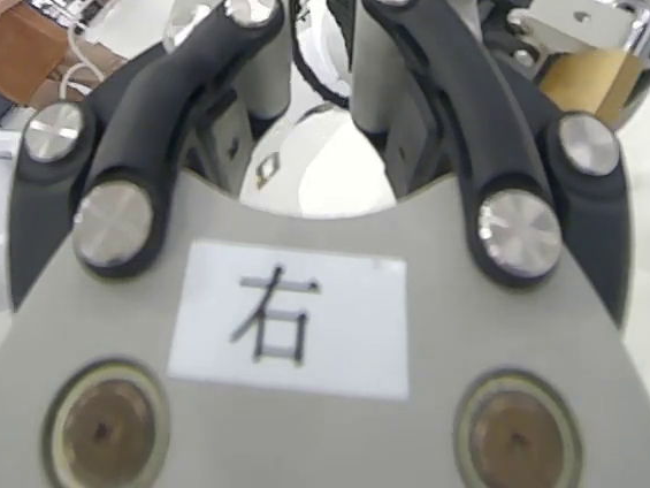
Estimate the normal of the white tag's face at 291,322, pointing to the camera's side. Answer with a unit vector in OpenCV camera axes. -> [0.05, -0.21, -0.98]
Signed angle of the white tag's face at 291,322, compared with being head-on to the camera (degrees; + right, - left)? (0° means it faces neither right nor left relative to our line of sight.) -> 0
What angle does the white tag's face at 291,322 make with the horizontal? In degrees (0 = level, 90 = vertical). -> 54 degrees
